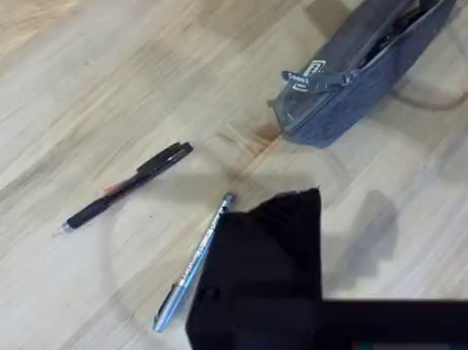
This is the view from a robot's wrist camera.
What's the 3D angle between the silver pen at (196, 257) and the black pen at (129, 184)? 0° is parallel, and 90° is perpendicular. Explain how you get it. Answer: Ends: lower (156, 331); upper (231, 193)
Axis, upper to lower (right, down, forward): x=-0.46, y=0.88, z=-0.13
Other ends: right (189, 143); left (61, 231)
Other axis, left to right: x=0.80, y=-0.60, z=0.06
Result: 25 degrees
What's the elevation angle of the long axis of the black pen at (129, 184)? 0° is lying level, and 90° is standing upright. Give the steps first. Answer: Ends: left (61, 231); right (189, 143)
Axis, right to left (right, down, forward): x=-0.80, y=0.60, z=-0.06
Up: x=0.00, y=-0.09, z=-1.00
Result: 0 degrees
